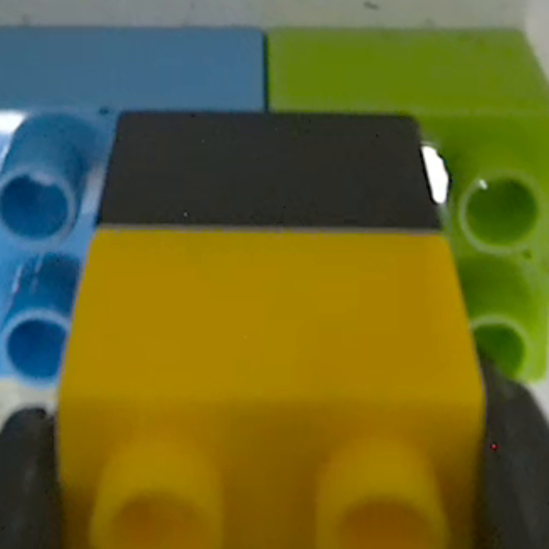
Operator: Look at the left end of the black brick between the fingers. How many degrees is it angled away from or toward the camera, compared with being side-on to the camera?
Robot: 1° toward.
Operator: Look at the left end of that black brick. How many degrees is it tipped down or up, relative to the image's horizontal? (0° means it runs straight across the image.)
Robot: 2° up.
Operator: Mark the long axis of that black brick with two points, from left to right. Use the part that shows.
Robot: <101, 167> and <440, 180>
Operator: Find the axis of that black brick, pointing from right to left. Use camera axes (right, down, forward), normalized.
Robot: (-1.00, -0.03, -0.02)
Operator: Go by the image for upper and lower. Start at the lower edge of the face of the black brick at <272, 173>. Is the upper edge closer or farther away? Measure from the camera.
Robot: Farther away.
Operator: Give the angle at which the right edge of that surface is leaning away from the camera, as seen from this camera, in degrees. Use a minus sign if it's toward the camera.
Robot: 4
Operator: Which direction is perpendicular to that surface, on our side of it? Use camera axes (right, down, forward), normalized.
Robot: (0.04, -0.74, -0.67)
